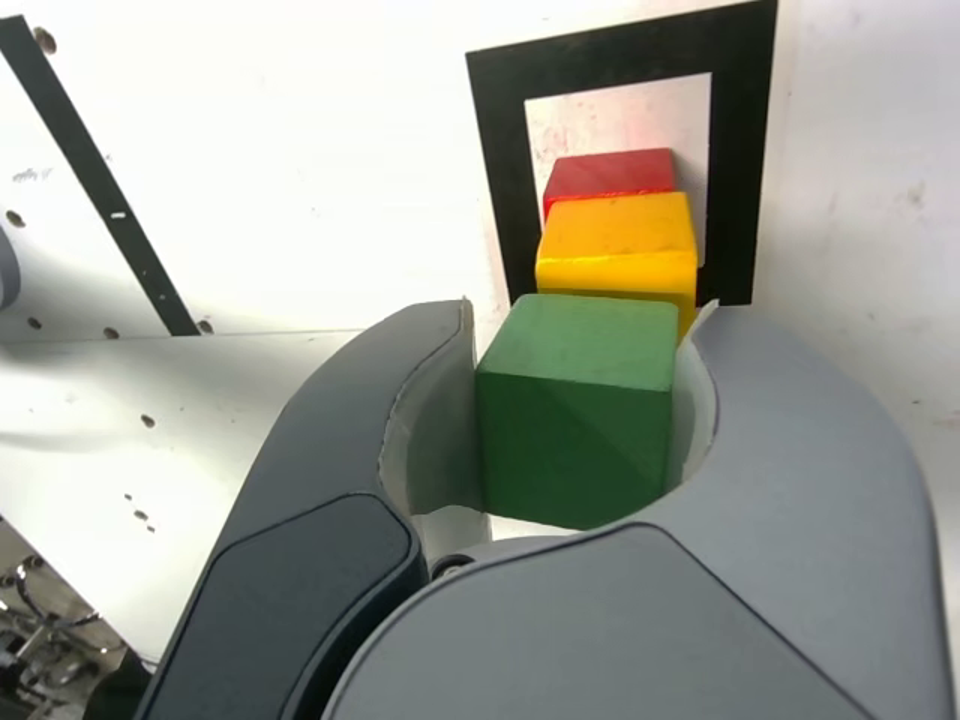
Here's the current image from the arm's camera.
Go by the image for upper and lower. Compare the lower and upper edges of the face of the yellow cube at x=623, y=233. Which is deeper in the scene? upper
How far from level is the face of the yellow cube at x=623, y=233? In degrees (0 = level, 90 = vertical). 89 degrees
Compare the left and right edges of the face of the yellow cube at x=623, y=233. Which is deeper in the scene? left
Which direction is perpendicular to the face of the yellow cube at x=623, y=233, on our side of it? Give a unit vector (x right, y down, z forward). [-0.19, -0.79, -0.58]
